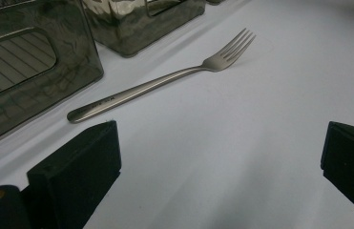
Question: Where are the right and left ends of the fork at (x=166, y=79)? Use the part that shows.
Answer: (x=258, y=44) and (x=68, y=119)

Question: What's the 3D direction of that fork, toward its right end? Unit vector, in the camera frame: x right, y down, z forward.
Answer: x=0.85, y=-0.42, z=0.34

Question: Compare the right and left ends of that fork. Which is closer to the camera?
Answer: Left.

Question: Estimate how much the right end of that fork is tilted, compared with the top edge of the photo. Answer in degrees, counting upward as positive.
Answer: 22

